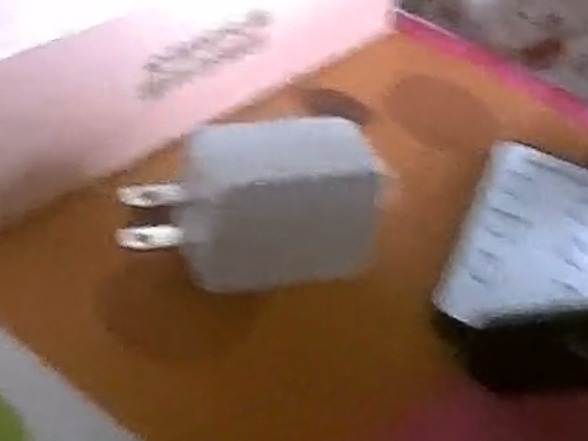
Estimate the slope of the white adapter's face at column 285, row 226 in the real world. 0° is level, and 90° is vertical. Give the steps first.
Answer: Normal (right, down, forward): [0.40, 0.58, -0.71]
Up: [0.18, -0.77, -0.62]
Result: 86°
